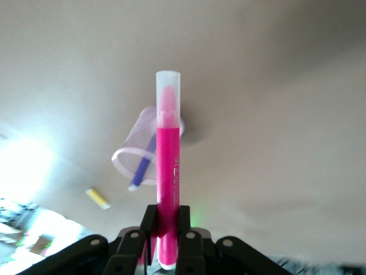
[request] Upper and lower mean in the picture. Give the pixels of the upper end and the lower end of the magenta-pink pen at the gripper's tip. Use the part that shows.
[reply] <167, 71> and <168, 269>
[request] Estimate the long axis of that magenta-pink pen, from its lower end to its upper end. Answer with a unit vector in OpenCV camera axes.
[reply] [0.00, -1.00, -0.06]
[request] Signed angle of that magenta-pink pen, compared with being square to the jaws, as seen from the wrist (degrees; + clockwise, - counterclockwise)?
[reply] 1
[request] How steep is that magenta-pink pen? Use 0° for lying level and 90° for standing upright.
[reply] 45°
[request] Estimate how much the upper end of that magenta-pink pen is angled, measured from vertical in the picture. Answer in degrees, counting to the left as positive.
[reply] 0
